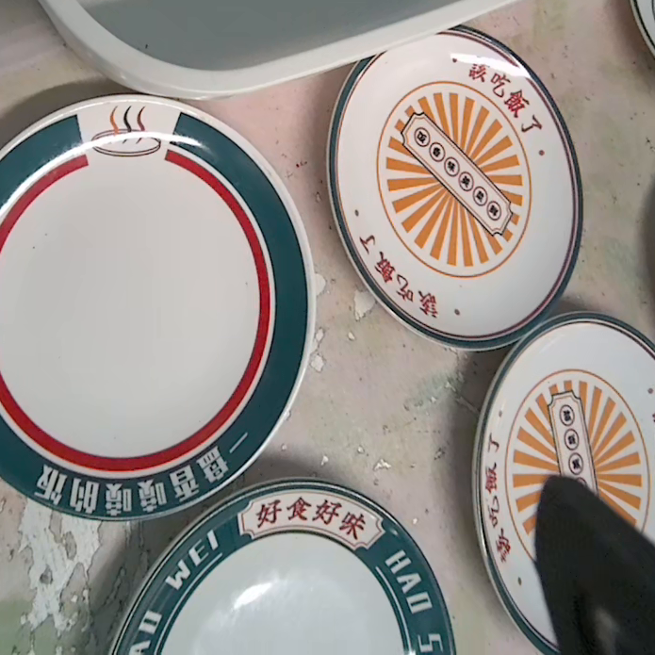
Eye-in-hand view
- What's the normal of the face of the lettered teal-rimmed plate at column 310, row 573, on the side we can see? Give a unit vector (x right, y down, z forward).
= [0.36, 0.27, -0.89]
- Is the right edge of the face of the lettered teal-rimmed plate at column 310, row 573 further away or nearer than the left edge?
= Further away.
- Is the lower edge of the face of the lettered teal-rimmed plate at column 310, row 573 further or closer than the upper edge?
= Further.
